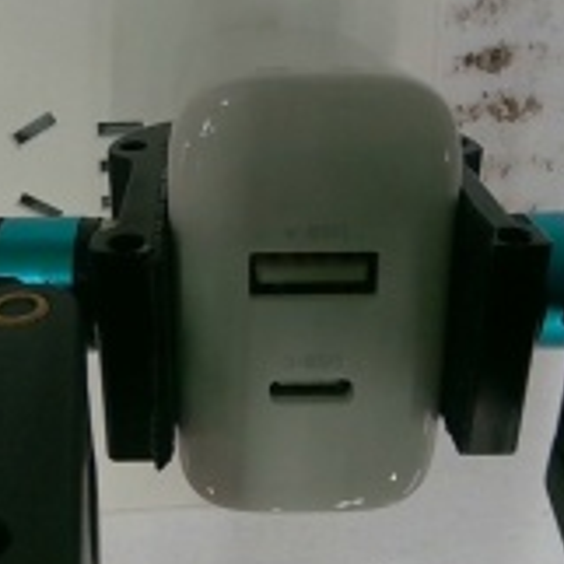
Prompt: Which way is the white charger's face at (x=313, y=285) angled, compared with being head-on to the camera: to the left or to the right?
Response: To the right

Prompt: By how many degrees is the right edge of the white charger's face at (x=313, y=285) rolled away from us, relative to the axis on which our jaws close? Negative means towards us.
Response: 1

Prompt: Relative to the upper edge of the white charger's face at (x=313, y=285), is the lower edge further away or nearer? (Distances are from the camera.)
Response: Further away

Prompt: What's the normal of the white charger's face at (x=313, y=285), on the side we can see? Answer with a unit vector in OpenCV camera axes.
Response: (0.11, 0.37, -0.92)

